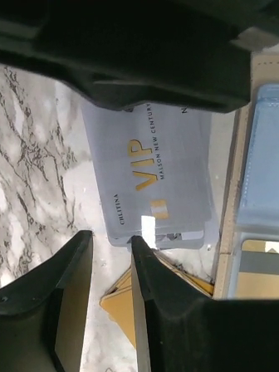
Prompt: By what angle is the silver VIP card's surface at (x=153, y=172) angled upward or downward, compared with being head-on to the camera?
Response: 16 degrees down

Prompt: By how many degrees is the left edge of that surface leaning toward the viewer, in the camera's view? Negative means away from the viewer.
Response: -5

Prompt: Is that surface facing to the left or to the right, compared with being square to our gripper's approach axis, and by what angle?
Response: 11 degrees left

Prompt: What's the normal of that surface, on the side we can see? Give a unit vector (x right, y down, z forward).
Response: (-0.12, 0.31, -0.94)

